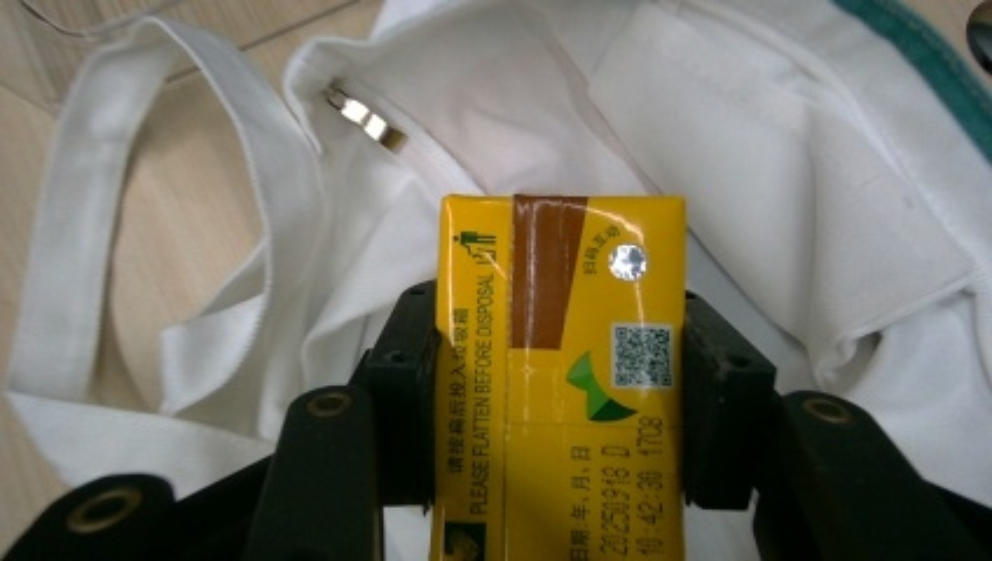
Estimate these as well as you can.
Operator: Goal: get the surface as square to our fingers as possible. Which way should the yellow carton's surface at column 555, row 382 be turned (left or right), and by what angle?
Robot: turn it 3° right
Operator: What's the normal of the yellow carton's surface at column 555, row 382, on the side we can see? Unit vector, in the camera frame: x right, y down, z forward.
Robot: (-0.04, -0.07, -1.00)
